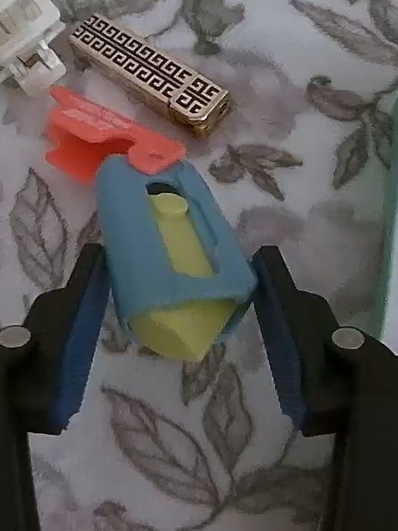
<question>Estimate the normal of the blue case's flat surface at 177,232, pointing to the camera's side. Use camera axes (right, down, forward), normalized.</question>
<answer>x=0.09, y=-0.49, z=-0.87</answer>
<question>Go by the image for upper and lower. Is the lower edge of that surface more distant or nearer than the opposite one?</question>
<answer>Nearer.</answer>
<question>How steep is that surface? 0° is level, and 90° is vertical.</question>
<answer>23°.</answer>
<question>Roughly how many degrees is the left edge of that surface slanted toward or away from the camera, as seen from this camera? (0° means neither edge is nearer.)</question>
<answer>Toward by 3°.</answer>
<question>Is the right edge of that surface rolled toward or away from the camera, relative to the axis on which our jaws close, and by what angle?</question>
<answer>Away by 2°.</answer>
